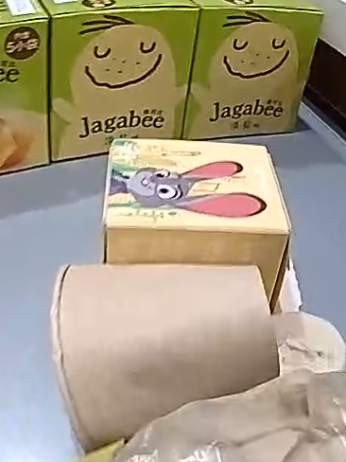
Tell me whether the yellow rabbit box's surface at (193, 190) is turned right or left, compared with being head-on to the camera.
right
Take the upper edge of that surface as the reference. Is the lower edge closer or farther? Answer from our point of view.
closer
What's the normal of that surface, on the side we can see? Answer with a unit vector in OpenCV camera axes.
(0.08, -0.77, -0.64)
